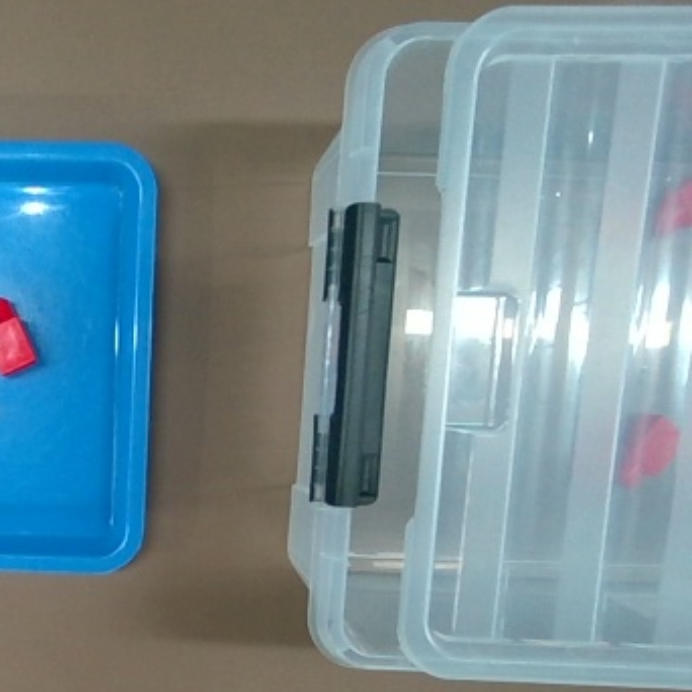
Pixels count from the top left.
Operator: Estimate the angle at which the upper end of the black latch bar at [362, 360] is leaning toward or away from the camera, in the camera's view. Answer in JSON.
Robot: {"direction": "away", "degrees": 3}
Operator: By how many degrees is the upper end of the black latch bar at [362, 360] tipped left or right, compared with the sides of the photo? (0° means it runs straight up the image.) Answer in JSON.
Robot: {"direction": "right", "degrees": 5}
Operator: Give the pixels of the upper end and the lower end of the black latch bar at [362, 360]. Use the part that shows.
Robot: [375, 203] and [351, 507]
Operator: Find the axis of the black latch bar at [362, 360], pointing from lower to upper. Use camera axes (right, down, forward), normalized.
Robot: [0.05, -1.00, 0.06]
